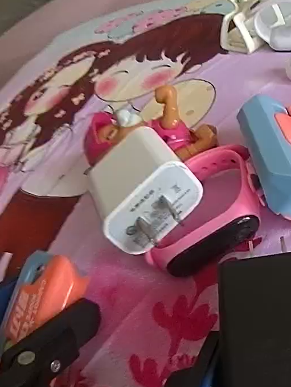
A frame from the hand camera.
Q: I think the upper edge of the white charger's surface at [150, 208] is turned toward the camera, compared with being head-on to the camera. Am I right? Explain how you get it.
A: Normal (right, down, forward): [0.28, 0.47, -0.84]
Result: Yes.
